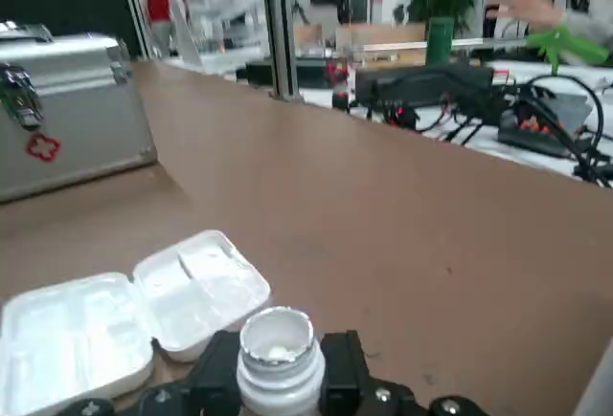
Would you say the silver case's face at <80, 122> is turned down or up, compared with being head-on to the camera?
Down.

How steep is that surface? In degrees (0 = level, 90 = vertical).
90 deg.

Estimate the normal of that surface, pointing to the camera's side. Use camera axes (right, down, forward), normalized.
(0.56, 0.37, -0.74)

